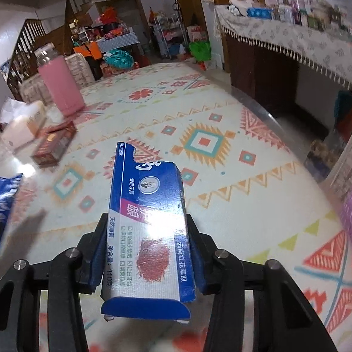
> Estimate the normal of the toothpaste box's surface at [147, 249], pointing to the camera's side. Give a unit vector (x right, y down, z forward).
x=0.09, y=-0.67, z=-0.73
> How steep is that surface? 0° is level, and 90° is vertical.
14 degrees.
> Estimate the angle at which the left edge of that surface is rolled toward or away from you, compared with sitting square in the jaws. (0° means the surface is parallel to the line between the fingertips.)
Away by 2 degrees.
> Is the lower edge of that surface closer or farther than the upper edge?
Closer.
